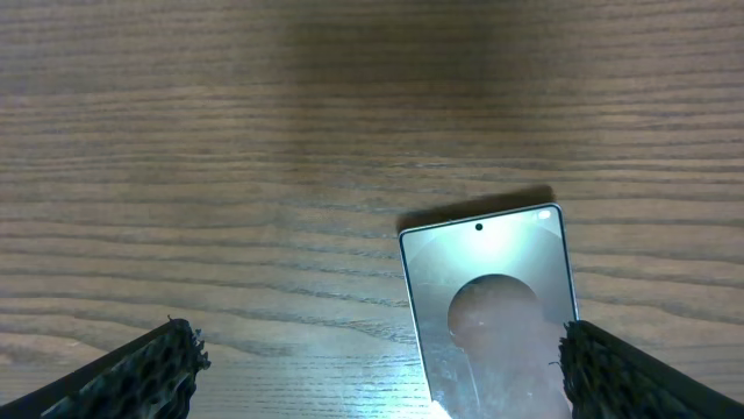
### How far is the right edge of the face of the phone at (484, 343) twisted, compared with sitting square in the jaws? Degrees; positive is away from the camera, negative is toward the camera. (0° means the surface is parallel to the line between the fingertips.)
-1

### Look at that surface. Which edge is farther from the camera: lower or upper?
lower

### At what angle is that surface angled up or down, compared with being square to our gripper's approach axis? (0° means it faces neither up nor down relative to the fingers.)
16° up

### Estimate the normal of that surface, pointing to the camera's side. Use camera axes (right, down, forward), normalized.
x=-0.02, y=0.18, z=-0.98

